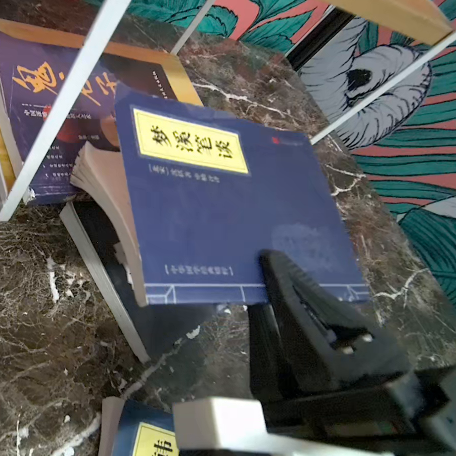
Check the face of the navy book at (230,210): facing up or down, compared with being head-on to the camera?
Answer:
up
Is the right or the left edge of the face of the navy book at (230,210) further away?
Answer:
right
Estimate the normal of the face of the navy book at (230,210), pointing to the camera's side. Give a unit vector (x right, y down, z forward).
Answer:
(0.66, -0.44, -0.62)
